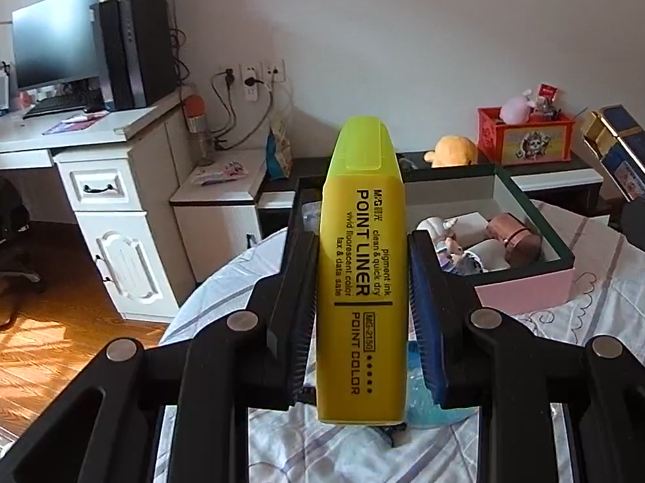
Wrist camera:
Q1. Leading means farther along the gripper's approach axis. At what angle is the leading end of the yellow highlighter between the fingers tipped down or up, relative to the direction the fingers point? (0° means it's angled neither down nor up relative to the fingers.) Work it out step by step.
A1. Ends: upper [366, 116]; lower [360, 424]
Axis, lower to upper (right, down, forward): (0.06, -0.95, 0.30)
Fingers: (0.07, -0.50, 0.86)
Result: Up by 42 degrees.

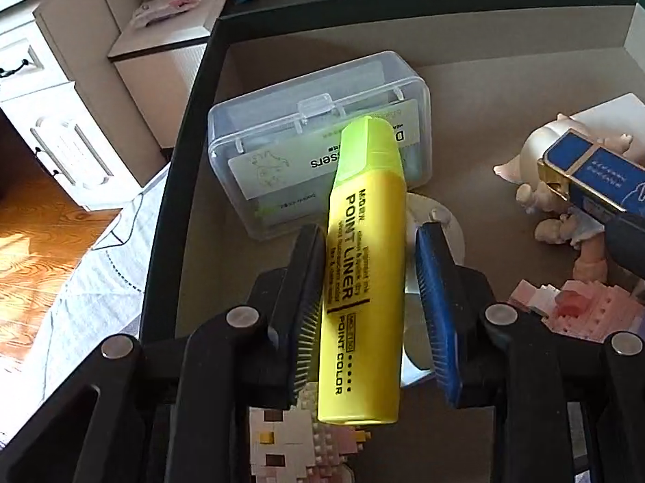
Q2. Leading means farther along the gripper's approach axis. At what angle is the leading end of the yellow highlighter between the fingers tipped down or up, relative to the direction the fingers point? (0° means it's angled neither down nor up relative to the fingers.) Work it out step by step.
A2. Ends: upper [373, 116]; lower [354, 425]
Axis, lower to upper (right, down, forward): (0.11, -0.92, 0.38)
Fingers: (0.08, -0.51, 0.86)
Result: Up by 36 degrees.

